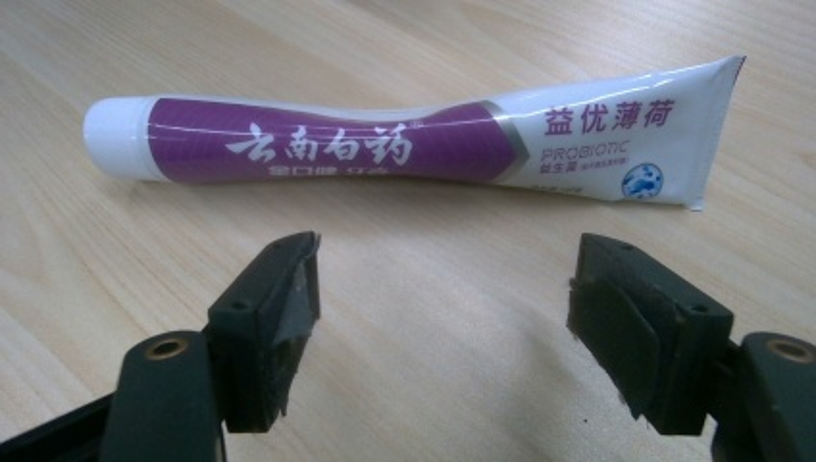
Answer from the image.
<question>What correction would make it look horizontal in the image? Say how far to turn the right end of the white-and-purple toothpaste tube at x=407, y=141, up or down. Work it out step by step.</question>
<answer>Ends: right x=729, y=142; left x=85, y=142
Result: 0°.</answer>
